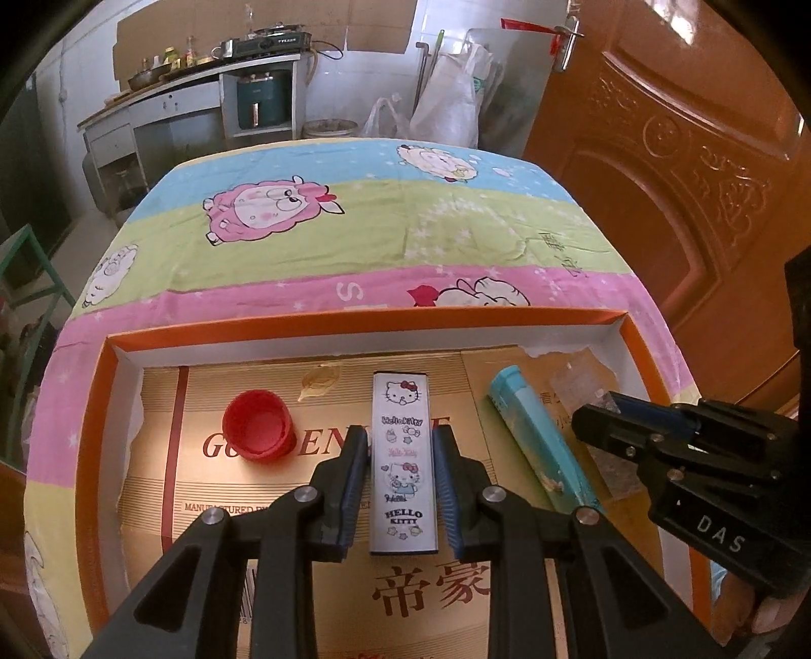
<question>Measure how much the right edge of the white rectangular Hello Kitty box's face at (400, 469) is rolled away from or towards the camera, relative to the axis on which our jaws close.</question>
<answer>5° away from the camera.</answer>
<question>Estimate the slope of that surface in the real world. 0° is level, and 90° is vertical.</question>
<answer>3°.</answer>
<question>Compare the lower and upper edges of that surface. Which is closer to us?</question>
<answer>The lower edge.</answer>
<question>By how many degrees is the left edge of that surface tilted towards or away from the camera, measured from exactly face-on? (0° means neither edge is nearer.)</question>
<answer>5° towards the camera.</answer>
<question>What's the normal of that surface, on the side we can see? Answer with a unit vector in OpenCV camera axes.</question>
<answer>x=0.10, y=-0.65, z=-0.75</answer>
